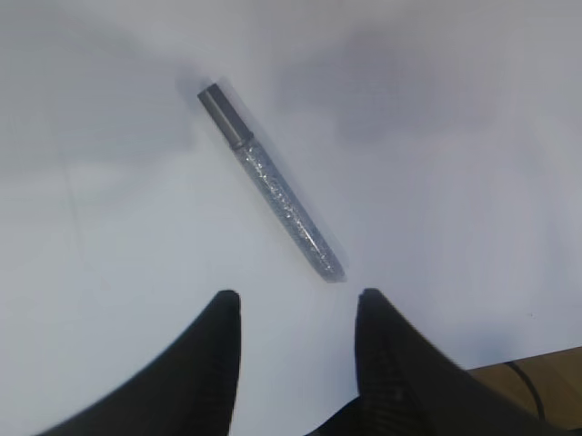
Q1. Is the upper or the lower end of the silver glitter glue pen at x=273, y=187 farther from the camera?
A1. Lower.

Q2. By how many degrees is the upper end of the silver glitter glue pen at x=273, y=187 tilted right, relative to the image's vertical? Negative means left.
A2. -34

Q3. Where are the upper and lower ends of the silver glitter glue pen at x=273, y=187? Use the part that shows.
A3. x=206, y=88 and x=337, y=283

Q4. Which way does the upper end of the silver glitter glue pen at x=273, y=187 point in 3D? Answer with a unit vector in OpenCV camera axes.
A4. x=-0.53, y=-0.79, z=-0.32

